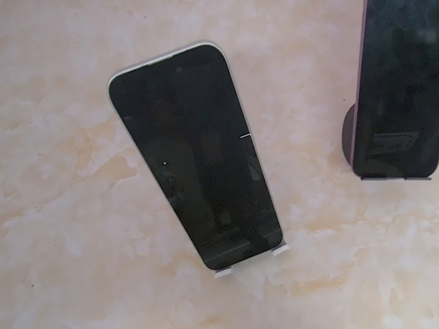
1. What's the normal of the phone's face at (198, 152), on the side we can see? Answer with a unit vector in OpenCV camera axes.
[0.09, 0.40, -0.91]
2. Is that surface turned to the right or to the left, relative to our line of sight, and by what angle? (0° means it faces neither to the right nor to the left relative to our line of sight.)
right by 2°
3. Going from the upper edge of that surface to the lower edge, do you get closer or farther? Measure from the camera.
farther
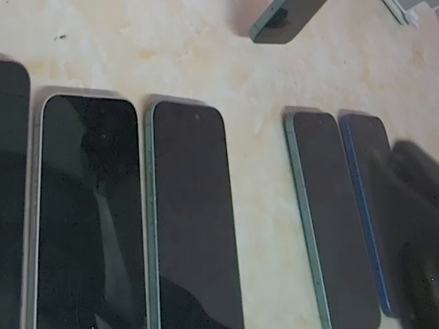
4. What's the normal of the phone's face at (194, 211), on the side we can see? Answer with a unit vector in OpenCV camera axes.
[0.70, -0.09, -0.70]
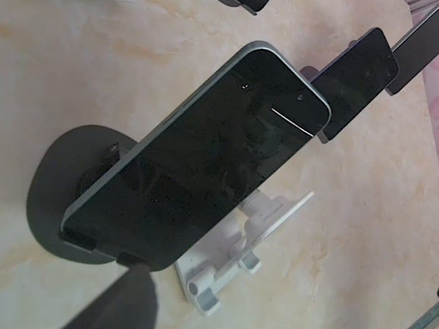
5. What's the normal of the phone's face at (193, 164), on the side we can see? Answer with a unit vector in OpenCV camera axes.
[0.11, 0.64, -0.76]
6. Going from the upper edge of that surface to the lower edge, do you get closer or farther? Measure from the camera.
farther
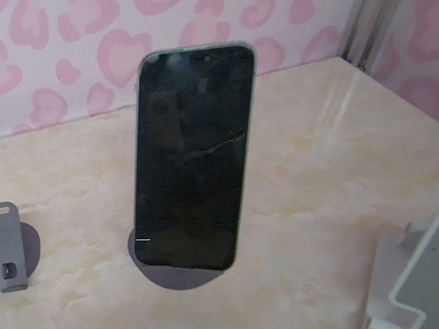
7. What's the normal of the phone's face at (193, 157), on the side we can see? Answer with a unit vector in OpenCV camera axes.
[0.15, 0.14, -0.98]
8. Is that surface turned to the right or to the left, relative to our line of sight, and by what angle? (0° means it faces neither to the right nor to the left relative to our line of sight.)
right by 5°
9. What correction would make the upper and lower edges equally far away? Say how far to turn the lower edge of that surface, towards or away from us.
turn it towards us by 7°
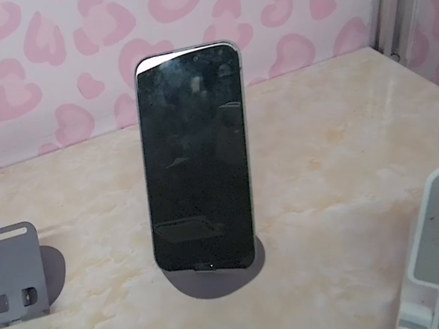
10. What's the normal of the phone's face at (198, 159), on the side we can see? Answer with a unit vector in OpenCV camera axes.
[-0.01, 0.09, -1.00]
